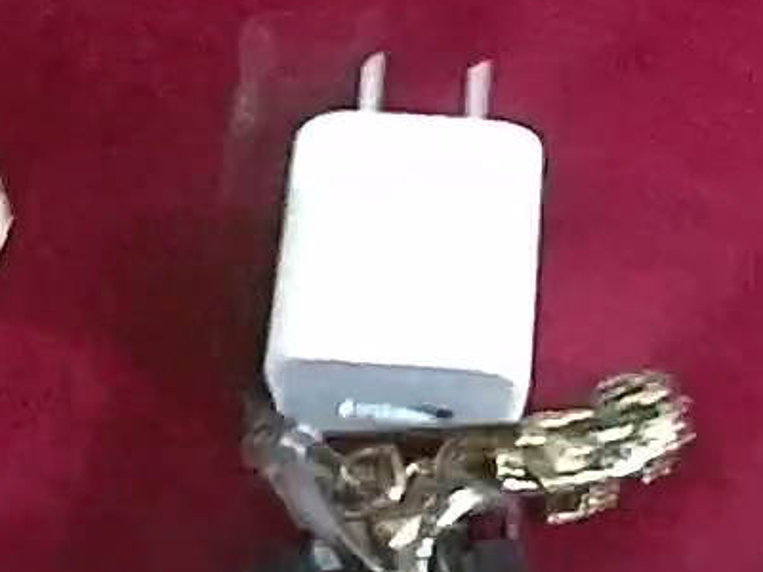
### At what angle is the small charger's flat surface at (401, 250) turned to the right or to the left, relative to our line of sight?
Left by 1°

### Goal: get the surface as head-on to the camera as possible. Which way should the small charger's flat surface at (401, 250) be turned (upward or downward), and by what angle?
Turn it down by 23°

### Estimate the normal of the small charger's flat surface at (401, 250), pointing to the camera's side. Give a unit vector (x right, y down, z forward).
[-0.03, -0.37, -0.93]

